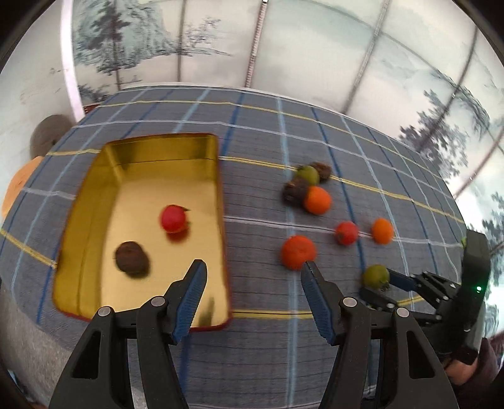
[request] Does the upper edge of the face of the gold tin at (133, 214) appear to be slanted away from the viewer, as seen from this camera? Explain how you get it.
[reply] Normal (right, down, forward): [0.17, -0.59, -0.79]
Result: yes
